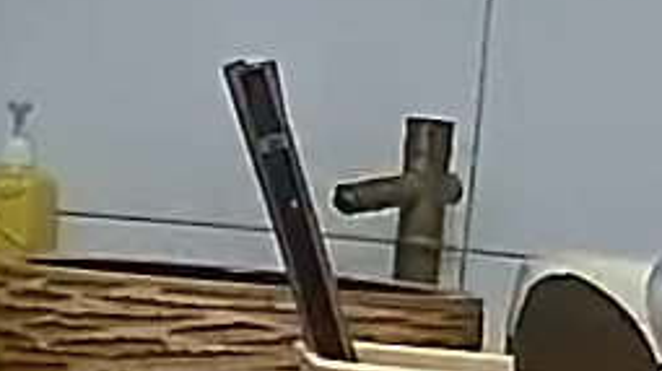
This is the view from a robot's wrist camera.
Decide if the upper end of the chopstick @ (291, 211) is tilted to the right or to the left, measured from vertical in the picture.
To the left.
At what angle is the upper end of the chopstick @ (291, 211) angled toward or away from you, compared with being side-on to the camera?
0°.
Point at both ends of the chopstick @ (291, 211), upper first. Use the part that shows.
(245, 57) and (336, 366)
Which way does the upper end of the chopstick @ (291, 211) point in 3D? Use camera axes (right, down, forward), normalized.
(-0.28, -0.96, 0.01)
